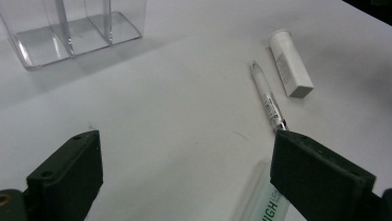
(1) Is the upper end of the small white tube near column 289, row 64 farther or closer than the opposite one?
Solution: Farther.
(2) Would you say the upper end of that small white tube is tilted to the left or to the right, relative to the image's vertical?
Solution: Left.
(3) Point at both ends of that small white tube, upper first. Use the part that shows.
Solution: column 276, row 31 and column 302, row 97
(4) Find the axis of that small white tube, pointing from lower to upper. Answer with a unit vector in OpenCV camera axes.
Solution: (-0.08, -0.81, 0.58)
